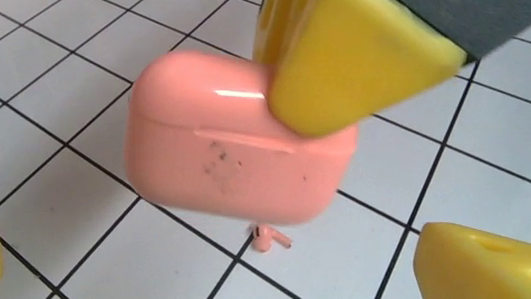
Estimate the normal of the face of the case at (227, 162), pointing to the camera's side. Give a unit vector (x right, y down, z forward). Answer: x=0.10, y=0.52, z=-0.85
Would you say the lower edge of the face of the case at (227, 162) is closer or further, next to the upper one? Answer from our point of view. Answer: Further
